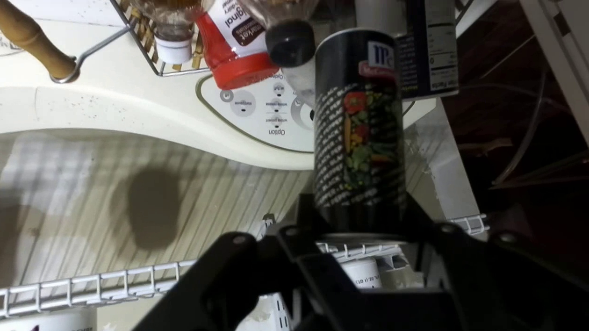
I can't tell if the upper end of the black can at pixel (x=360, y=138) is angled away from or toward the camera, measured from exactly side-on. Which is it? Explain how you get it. Ends: upper (x=358, y=27); lower (x=361, y=242)
Axis, lower to upper (right, down, forward): [0.03, -0.98, 0.22]
Result: Away
